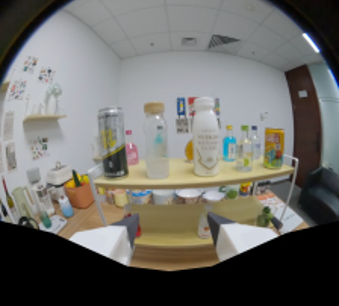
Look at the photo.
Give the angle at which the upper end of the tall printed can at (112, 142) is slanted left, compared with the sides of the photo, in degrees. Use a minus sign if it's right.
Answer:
6
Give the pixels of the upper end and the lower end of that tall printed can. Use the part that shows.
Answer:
(110, 107) and (117, 178)
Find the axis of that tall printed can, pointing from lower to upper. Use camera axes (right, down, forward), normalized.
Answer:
[-0.05, -0.98, -0.20]
